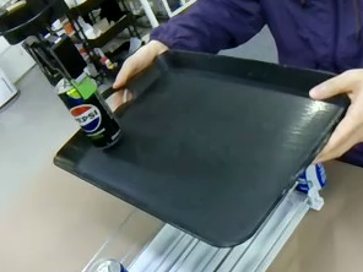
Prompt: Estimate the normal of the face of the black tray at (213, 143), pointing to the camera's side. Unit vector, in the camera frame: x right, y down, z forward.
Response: [-0.48, -0.67, -0.57]

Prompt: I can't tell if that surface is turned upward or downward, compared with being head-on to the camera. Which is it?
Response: Up

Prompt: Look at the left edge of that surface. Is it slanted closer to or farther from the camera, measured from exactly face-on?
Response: Farther

